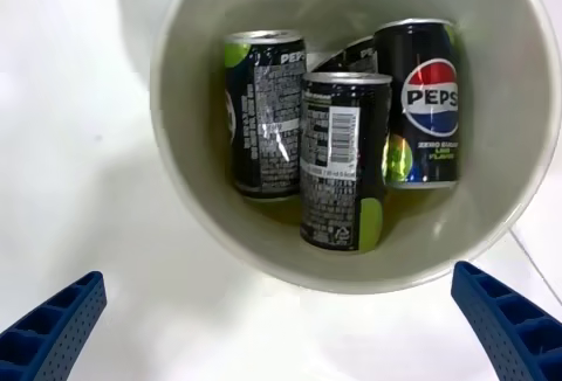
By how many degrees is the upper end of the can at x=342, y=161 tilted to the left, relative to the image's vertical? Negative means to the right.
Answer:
-3
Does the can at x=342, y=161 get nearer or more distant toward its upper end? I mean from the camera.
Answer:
Nearer
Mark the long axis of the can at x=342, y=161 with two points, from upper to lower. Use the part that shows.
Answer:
x=347, y=72 and x=338, y=250
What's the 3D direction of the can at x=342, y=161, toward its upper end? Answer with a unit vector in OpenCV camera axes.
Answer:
x=0.02, y=-0.95, z=-0.30
